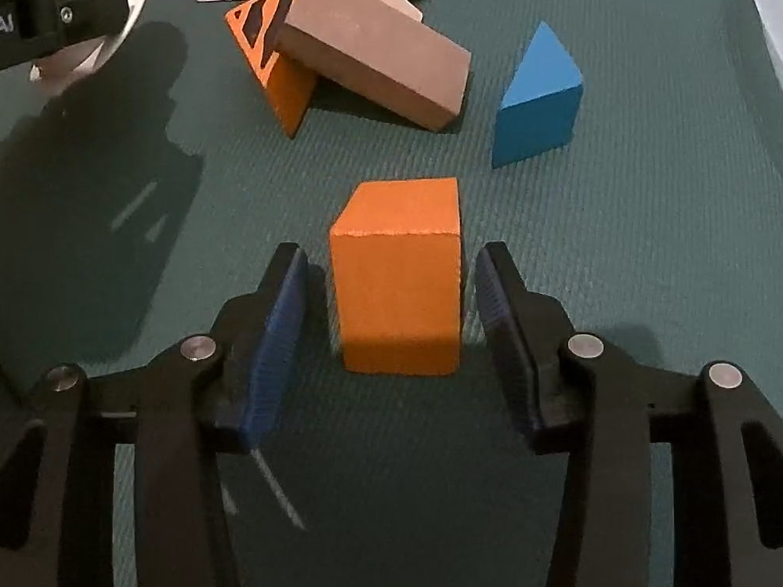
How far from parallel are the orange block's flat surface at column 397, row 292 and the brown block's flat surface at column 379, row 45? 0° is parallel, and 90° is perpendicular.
46°
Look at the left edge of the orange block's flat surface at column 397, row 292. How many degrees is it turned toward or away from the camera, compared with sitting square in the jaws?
away by 8°
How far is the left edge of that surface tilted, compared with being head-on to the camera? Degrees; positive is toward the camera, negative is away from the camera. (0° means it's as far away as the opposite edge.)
-8
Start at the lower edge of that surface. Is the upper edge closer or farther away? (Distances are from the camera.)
closer
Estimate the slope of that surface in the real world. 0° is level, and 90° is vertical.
42°
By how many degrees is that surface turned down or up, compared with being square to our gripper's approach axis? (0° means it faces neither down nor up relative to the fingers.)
up by 8°
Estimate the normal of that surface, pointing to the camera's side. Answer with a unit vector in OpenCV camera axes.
(-0.14, 0.44, -0.88)
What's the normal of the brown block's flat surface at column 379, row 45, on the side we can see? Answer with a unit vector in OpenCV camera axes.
(0.42, -0.09, -0.90)
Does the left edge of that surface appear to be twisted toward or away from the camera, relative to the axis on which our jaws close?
toward
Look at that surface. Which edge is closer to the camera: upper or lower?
lower
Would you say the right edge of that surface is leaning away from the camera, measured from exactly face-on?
yep
